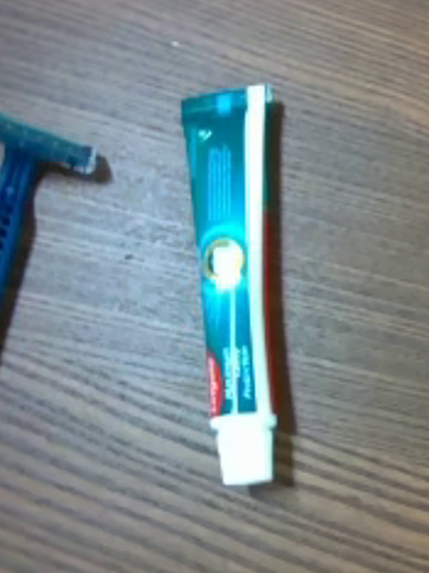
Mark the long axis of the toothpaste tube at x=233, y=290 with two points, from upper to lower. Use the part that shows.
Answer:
x=223, y=82 and x=244, y=484
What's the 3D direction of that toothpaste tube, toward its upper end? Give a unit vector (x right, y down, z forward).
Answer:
[-0.02, -0.94, 0.34]
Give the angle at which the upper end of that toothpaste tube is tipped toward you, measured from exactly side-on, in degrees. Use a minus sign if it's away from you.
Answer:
-21
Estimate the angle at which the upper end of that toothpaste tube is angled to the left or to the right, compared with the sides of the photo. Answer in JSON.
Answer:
{"direction": "left", "degrees": 3}
